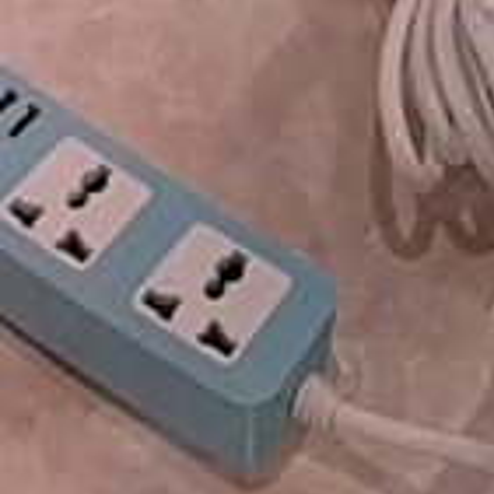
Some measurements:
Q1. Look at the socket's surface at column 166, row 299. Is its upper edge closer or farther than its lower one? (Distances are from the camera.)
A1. farther

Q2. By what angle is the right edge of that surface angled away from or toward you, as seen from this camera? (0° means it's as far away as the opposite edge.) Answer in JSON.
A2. {"direction": "none", "degrees": 0}

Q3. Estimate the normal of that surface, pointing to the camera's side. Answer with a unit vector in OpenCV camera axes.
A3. x=0.06, y=-0.59, z=-0.80

